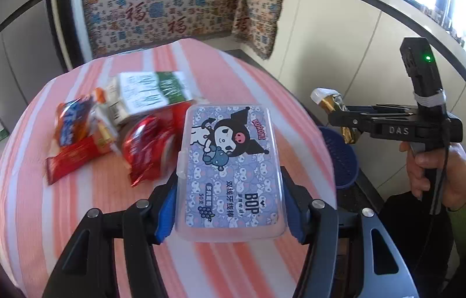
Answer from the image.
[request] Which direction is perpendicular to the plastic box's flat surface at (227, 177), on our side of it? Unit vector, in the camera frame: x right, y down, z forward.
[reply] (0.01, -0.41, -0.91)
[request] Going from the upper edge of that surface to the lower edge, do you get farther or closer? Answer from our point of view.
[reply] Closer
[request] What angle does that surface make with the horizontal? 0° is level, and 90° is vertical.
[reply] 12 degrees
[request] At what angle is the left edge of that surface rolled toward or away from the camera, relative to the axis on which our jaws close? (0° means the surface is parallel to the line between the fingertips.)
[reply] 1 degree away
